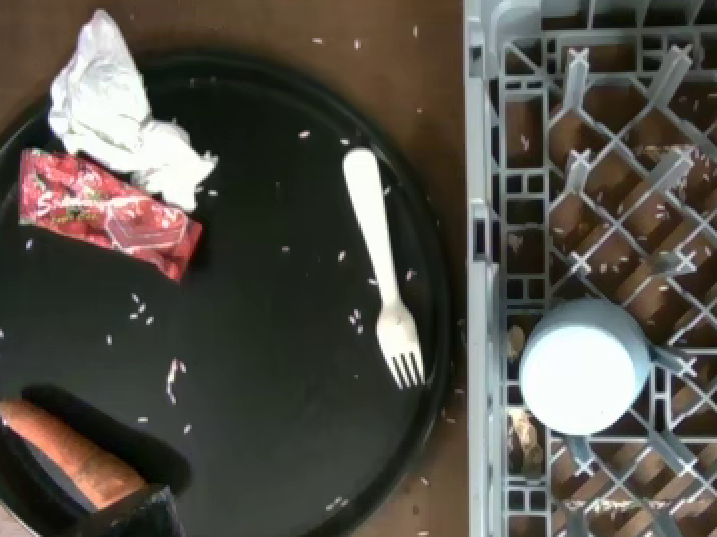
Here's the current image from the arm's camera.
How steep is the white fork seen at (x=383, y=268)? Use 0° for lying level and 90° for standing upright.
2 deg.
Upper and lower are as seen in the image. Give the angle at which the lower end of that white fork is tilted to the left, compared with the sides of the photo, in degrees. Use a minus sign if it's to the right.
-13
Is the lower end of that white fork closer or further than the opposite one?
Closer.
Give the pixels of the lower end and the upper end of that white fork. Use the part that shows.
(x=409, y=386) and (x=356, y=148)
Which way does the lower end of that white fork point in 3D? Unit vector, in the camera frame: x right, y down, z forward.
x=0.21, y=0.97, z=-0.15
